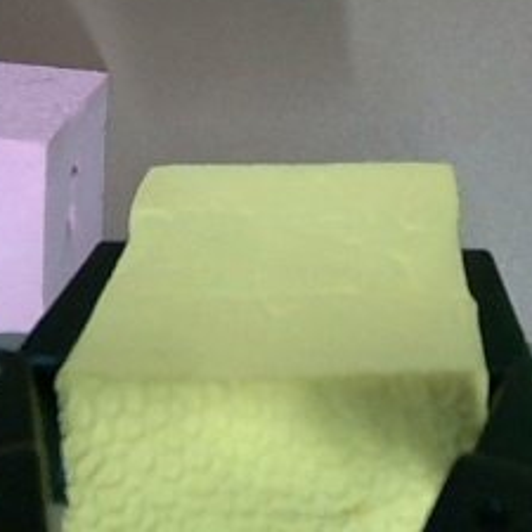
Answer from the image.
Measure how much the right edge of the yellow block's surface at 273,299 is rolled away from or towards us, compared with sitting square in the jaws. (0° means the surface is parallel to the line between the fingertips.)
1° away.
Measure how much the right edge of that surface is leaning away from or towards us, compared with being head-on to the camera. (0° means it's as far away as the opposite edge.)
3° towards.
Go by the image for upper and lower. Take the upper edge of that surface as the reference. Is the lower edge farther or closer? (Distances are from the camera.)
Closer.
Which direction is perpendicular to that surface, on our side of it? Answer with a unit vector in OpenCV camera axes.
[-0.03, -0.87, -0.49]
